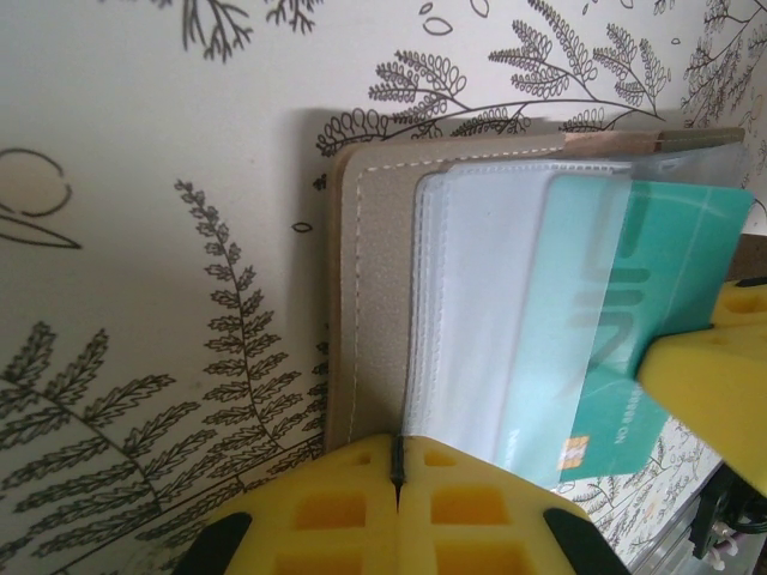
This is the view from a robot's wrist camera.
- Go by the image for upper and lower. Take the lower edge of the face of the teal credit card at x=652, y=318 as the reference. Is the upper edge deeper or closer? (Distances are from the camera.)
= Closer
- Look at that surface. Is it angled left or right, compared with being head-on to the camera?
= Right
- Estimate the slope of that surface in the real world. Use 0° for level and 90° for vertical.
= 21 deg
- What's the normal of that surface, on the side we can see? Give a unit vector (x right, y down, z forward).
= [0.28, 0.40, -0.87]
